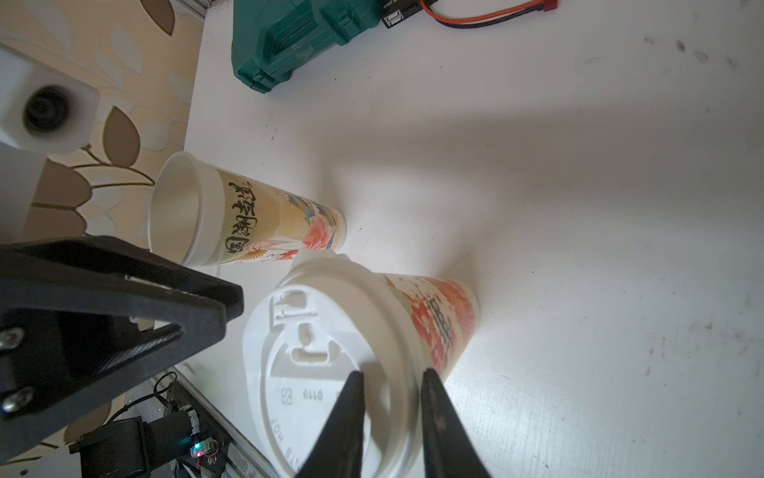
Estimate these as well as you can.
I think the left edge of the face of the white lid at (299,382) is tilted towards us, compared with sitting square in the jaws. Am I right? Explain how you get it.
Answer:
Normal (right, down, forward): (-0.45, -0.04, -0.89)
Line between the fingertips: (1.00, 0.01, -0.03)
Result: no
